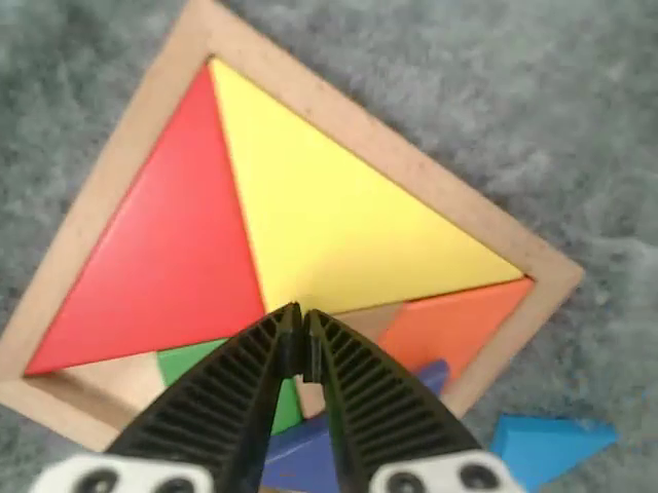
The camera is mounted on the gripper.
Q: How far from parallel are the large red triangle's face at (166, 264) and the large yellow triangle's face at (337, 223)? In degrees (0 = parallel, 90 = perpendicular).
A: 1 deg.
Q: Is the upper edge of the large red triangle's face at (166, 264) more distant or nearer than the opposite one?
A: Nearer.
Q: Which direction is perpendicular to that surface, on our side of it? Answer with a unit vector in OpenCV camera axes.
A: [0.00, 0.27, -0.96]
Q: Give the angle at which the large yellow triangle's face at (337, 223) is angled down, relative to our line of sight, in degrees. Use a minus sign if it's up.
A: 13
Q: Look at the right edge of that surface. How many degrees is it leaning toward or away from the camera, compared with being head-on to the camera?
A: Away from the camera by 1 deg.
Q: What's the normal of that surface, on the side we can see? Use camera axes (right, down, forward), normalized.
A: [-0.01, 0.27, -0.96]
